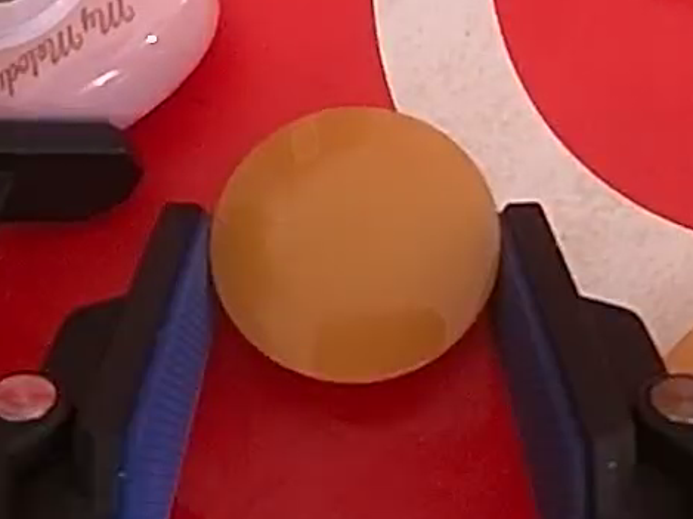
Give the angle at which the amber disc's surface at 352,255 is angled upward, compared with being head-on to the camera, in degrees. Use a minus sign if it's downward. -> 15
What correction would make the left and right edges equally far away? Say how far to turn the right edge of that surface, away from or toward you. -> Turn it 6° away from me.
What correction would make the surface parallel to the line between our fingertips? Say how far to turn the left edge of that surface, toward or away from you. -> Turn it 6° toward me.
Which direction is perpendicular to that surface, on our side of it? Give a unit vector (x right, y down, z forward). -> (-0.10, -0.25, -0.96)
